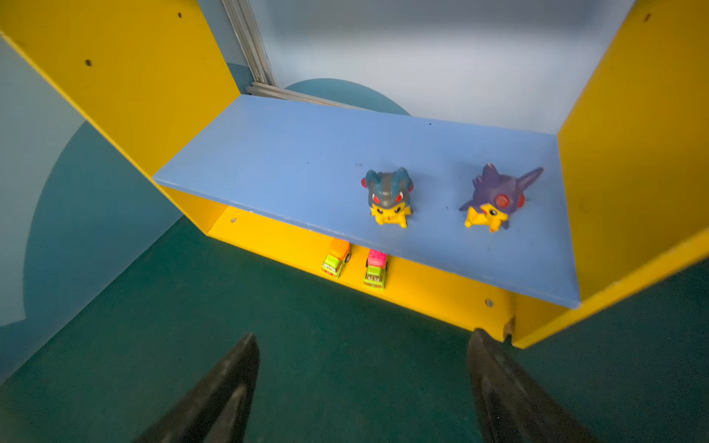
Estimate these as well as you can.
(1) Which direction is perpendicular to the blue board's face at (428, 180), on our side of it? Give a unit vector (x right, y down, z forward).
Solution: x=-0.10, y=-0.57, z=-0.81
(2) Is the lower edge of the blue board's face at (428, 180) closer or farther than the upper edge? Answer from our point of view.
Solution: closer
